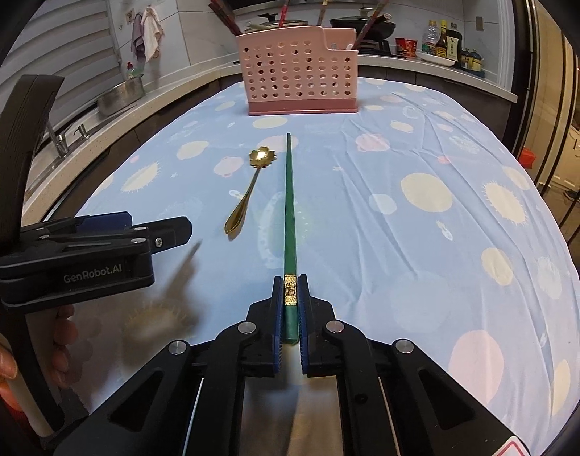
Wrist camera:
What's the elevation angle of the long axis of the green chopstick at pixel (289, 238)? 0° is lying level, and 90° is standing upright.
2°
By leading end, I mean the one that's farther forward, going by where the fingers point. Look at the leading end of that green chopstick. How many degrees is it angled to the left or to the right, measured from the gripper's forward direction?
1° to the left
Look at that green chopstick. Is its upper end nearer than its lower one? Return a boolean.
false
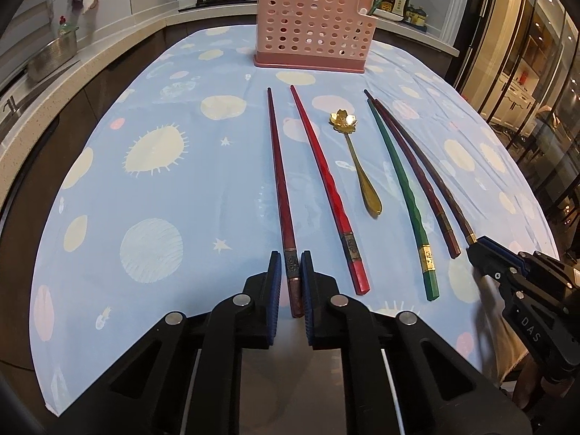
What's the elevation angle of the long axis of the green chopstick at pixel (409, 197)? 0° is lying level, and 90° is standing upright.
1°
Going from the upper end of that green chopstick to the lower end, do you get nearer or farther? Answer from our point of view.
nearer
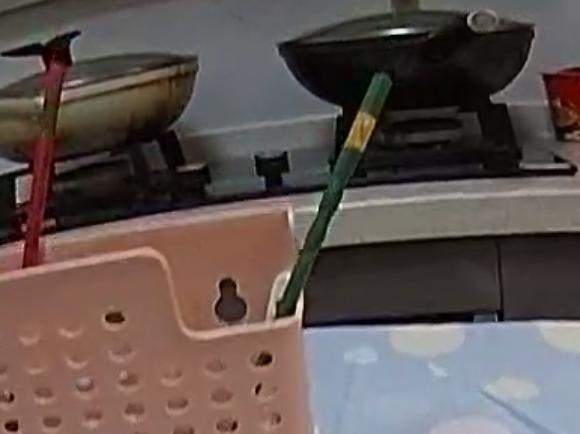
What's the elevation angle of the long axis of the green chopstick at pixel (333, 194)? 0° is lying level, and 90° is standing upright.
58°
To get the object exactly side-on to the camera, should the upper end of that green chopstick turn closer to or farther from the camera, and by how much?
turn it 5° closer to the camera
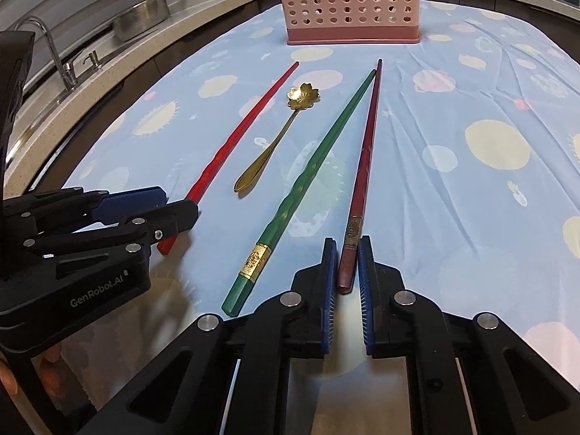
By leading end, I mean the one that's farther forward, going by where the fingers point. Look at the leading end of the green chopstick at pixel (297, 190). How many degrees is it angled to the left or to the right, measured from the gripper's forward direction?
23° to the right
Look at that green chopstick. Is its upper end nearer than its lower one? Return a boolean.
false
